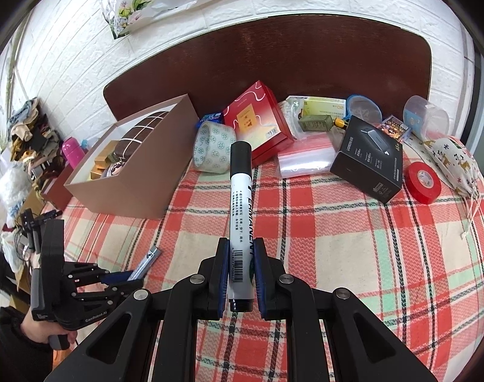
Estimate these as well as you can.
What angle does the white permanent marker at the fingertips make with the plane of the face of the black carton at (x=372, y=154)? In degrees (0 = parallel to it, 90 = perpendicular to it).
1 deg

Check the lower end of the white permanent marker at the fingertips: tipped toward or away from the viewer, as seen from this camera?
Toward

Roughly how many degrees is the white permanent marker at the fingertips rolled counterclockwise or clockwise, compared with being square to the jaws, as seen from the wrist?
1 deg CCW

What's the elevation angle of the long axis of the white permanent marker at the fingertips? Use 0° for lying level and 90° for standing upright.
12 deg

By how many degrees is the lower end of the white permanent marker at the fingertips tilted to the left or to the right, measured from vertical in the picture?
0 deg

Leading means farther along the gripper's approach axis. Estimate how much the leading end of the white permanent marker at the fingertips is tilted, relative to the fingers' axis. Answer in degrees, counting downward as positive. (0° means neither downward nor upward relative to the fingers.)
-47

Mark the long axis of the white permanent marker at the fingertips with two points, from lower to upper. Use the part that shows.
(x=241, y=312) and (x=240, y=141)

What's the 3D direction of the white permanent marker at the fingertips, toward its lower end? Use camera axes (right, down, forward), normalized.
(0.01, 0.88, -0.48)

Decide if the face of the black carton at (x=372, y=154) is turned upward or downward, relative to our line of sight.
Up

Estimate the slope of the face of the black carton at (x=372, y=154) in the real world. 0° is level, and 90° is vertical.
16 deg

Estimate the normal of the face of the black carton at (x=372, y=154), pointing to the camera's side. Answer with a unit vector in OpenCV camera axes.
(-0.07, -0.49, -0.87)

